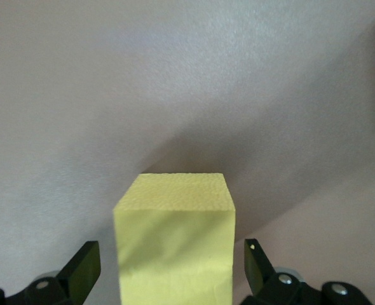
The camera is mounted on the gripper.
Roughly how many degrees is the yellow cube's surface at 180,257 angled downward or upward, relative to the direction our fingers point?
downward by 5 deg
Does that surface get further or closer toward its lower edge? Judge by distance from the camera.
further
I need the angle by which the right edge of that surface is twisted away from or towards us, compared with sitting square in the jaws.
towards us by 3 deg
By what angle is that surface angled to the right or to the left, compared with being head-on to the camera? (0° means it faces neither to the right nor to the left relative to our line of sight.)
to the left by 5 deg
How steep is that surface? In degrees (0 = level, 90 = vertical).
1 deg
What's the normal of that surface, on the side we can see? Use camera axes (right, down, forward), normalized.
(-0.04, 0.19, -0.98)
